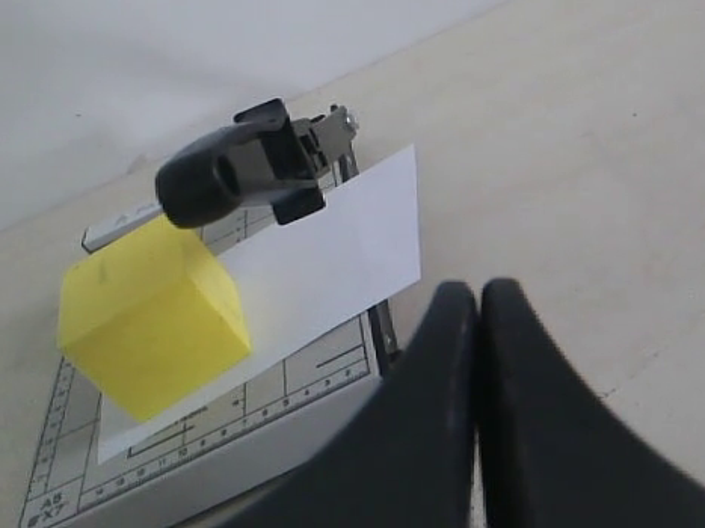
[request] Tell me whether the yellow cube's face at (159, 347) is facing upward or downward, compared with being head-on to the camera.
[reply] Down
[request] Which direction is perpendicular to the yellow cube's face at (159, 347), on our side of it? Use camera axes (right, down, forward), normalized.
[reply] (0.29, 0.54, -0.79)
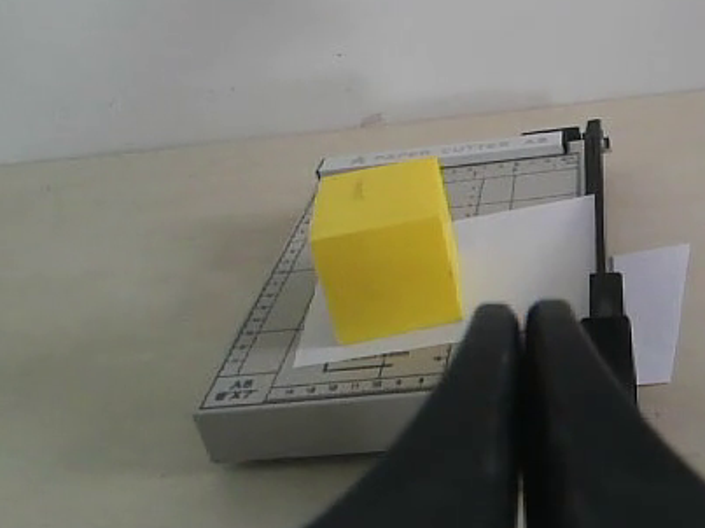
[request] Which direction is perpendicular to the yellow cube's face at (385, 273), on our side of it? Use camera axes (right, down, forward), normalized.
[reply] (-0.04, 0.54, -0.84)
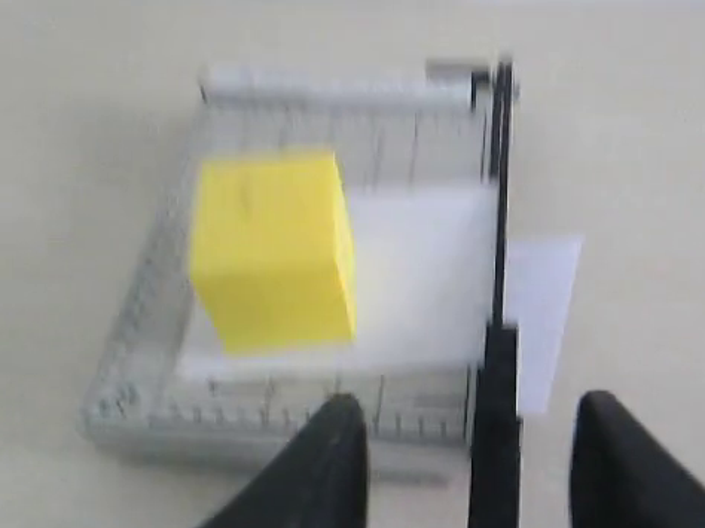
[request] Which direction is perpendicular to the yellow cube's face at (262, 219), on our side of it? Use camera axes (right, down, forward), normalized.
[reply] (-0.15, -0.57, -0.81)
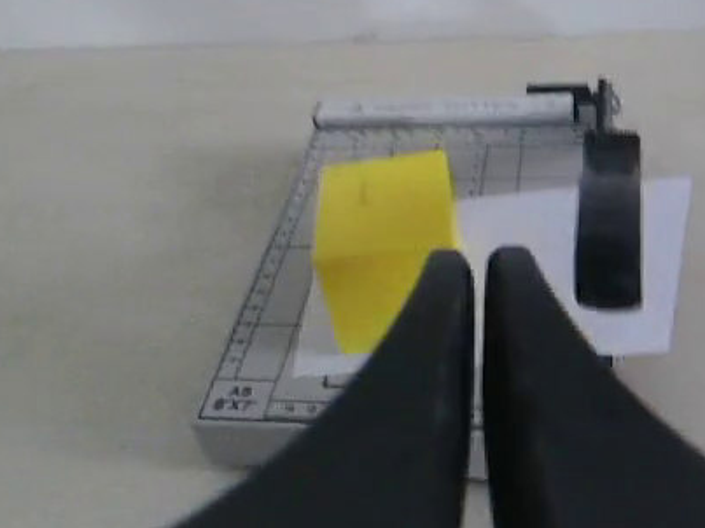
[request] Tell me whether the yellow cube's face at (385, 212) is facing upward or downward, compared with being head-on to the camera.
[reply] Up
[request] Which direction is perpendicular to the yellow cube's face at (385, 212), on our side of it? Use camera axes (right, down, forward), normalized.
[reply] (-0.21, -0.68, -0.70)
